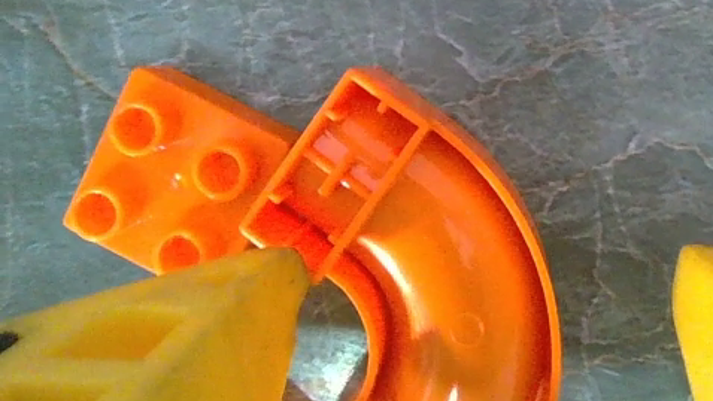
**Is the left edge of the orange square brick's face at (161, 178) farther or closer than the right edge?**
farther

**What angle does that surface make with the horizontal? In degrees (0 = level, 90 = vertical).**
7°

